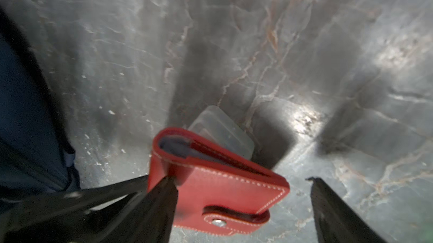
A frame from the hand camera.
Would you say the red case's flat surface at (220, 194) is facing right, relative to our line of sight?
Nope.
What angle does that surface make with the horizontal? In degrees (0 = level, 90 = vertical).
19°.
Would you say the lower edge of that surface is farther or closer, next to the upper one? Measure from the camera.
Farther.
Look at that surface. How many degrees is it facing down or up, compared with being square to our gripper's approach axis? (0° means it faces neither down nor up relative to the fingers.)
8° down.
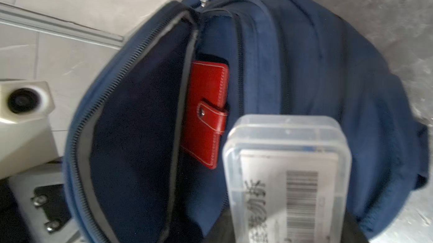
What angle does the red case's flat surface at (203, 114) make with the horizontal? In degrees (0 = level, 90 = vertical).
5°.
